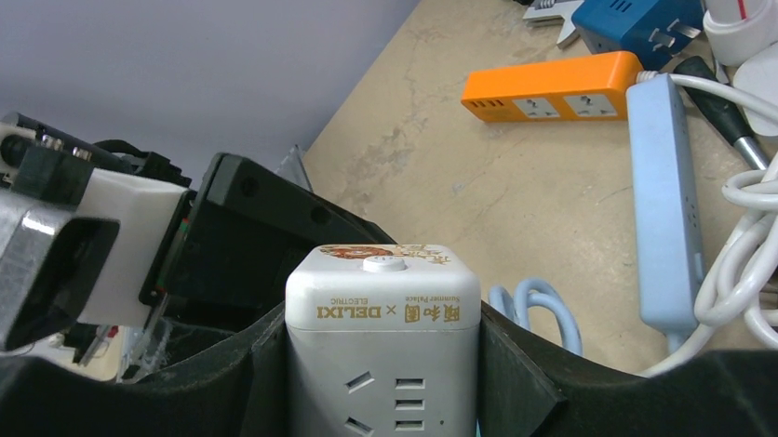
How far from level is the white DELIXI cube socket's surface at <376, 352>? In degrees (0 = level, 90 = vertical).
53°.

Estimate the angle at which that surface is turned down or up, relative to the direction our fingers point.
43° up.

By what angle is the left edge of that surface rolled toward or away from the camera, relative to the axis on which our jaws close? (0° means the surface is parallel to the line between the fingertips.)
1° toward the camera.

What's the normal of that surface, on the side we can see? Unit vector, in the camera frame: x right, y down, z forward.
x=0.02, y=0.06, z=-1.00

